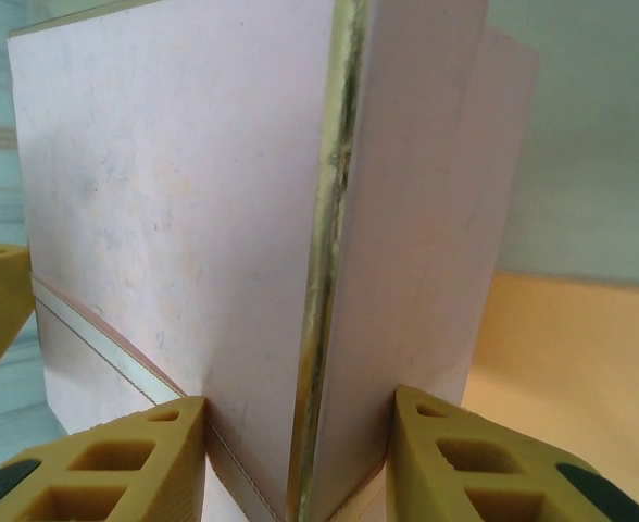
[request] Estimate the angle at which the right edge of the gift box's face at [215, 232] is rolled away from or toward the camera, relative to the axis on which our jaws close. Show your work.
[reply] Normal (right, down, forward): x=-0.65, y=0.16, z=-0.74
Line between the fingertips: x=1.00, y=0.00, z=0.05
Result: toward by 43°
